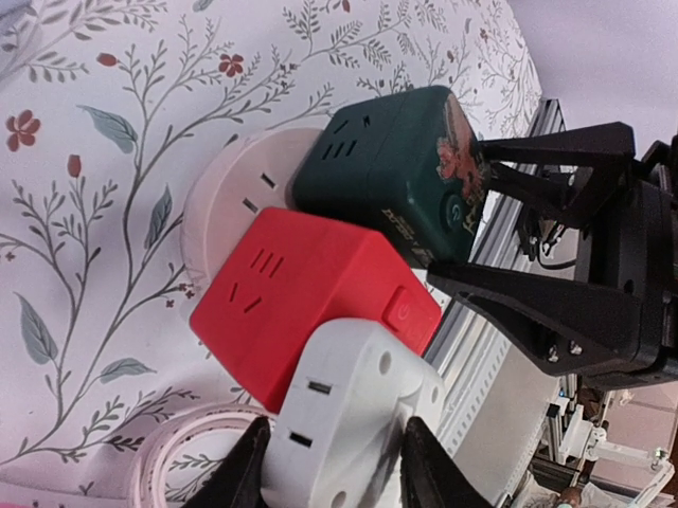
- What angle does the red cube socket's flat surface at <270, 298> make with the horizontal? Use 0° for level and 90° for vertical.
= 82°
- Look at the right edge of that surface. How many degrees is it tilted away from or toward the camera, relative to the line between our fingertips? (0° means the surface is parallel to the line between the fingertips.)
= Toward by 33°
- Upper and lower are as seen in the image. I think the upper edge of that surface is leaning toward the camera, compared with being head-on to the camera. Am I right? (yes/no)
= No
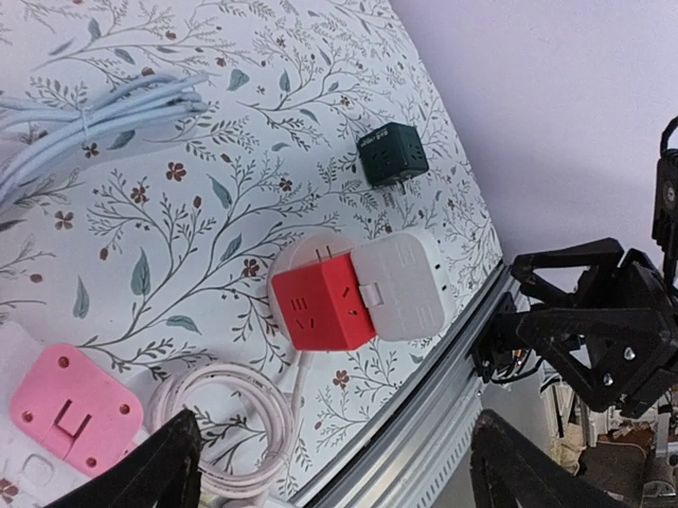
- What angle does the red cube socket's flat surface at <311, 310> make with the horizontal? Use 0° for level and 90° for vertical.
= 90°
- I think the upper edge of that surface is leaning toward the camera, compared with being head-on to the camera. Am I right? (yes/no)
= Yes
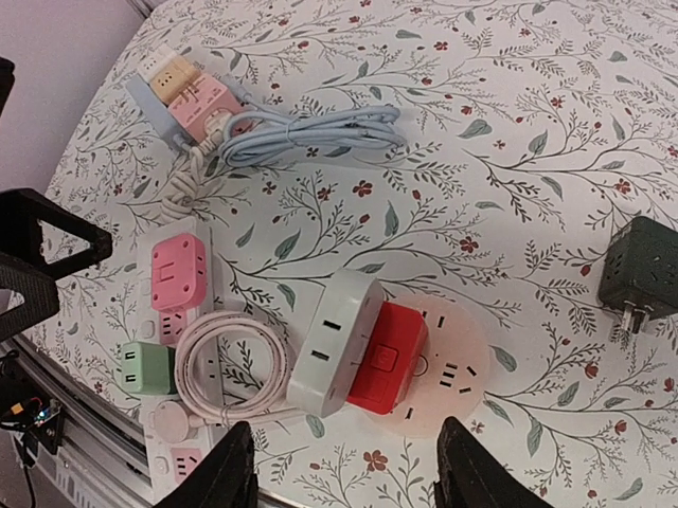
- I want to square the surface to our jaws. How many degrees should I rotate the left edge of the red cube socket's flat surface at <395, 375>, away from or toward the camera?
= Turn it toward the camera by 12°
